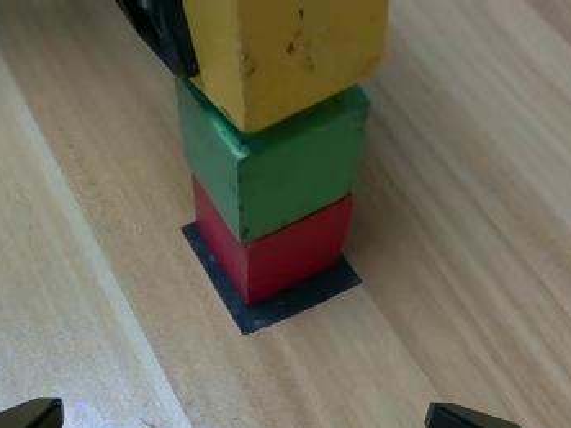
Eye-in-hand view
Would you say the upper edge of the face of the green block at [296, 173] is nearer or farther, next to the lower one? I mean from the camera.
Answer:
nearer
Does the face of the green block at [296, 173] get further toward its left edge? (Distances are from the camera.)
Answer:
no
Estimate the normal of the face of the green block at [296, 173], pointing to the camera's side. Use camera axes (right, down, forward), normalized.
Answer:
x=0.50, y=0.68, z=-0.54
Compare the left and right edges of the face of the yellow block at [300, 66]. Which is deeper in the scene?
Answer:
right
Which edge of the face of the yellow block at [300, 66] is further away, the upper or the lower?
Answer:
lower
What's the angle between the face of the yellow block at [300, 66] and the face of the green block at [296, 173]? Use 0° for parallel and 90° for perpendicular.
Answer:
11 degrees
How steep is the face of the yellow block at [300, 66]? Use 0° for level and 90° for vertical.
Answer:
78 degrees
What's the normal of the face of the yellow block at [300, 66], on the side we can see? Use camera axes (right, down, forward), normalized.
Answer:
x=0.57, y=0.52, z=-0.63
